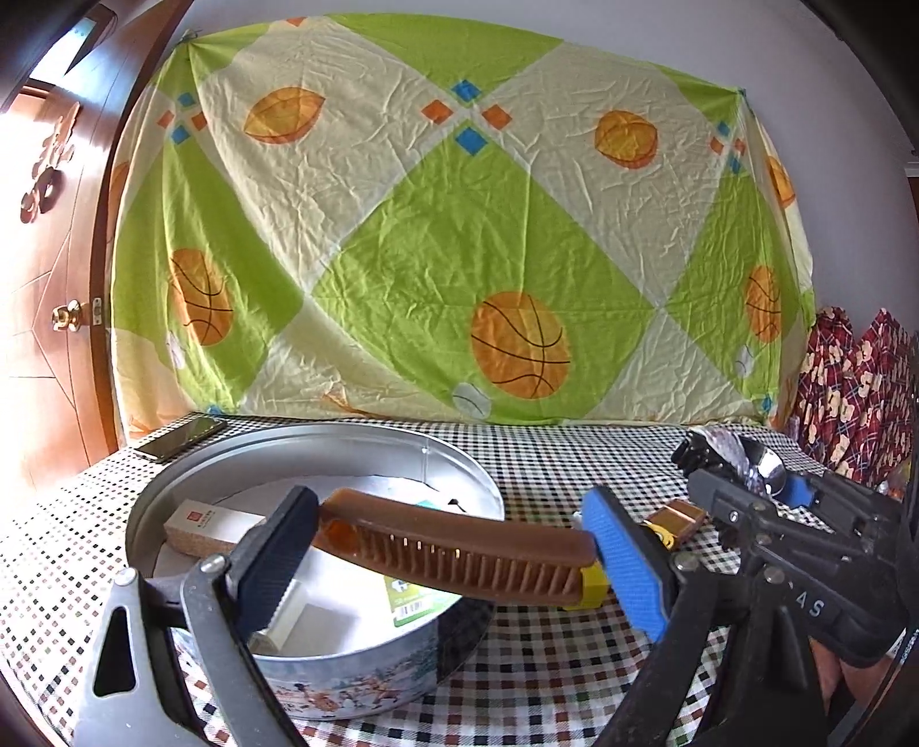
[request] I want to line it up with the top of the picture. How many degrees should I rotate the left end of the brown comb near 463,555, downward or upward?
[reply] Turn it 12 degrees down
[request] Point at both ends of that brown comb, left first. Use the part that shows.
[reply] 318,514 and 611,577
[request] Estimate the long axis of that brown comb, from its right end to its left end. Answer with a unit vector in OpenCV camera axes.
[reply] (-0.97, -0.14, 0.18)
